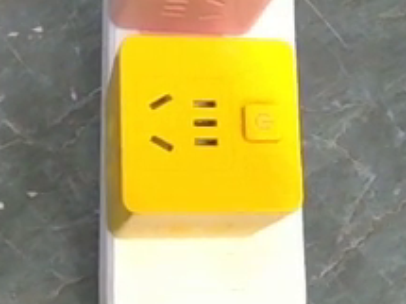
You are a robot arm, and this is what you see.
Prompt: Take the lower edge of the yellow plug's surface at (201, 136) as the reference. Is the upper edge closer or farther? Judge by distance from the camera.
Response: Farther.

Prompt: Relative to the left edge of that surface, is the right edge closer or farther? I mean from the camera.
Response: Farther.

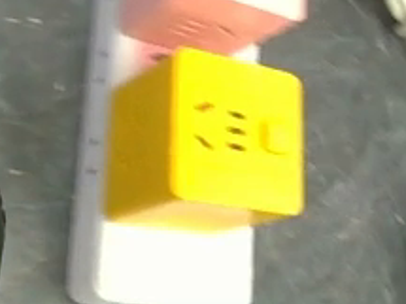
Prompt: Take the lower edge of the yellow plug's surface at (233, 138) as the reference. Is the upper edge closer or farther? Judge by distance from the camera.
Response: Farther.

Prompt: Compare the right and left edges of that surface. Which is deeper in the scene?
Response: The right edge.

